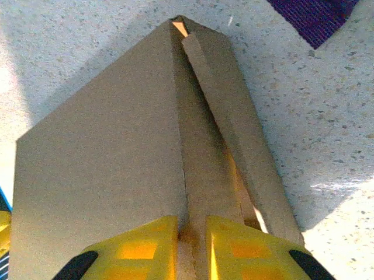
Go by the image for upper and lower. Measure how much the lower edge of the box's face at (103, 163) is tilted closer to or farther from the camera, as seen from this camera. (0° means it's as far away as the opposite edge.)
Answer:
6 degrees closer
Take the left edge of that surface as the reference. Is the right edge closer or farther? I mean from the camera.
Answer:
closer
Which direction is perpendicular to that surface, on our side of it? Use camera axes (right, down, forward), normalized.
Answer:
x=-0.65, y=-0.11, z=-0.75
